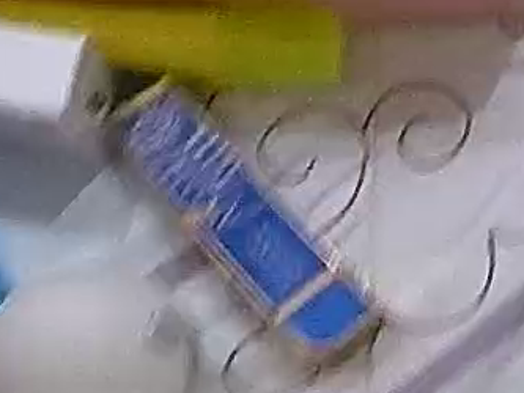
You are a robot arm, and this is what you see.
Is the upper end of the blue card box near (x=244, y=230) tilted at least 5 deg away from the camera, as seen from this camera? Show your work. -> Ends: upper (x=136, y=100); lower (x=358, y=353)
Axis, lower to upper (right, down, forward): x=-0.61, y=-0.74, z=0.28
Result: yes
